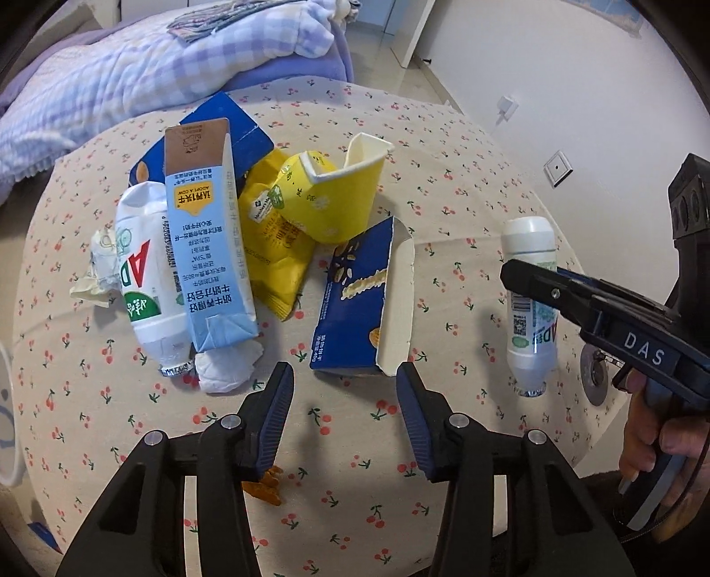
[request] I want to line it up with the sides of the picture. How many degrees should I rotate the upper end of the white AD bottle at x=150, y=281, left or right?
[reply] Turn it 11° right
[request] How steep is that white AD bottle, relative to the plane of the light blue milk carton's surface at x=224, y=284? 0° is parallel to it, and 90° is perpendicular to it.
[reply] 7°
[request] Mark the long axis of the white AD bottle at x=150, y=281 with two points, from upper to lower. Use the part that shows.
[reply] x=139, y=181 and x=177, y=377
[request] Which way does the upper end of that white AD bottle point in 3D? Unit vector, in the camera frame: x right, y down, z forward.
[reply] (-0.20, -0.97, -0.10)
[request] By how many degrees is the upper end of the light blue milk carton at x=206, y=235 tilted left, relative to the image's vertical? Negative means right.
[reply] 7
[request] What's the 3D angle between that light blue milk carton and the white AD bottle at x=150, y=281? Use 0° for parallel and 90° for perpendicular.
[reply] 6°
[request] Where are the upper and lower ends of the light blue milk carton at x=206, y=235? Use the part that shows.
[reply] x=199, y=120 and x=229, y=348
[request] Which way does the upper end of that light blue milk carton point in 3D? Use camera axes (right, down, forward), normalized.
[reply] (-0.12, -0.98, -0.18)
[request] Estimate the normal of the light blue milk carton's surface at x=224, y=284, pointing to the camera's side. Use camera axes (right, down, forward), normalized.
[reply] (0.56, 0.10, -0.82)
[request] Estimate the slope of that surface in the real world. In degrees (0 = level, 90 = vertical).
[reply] 36°
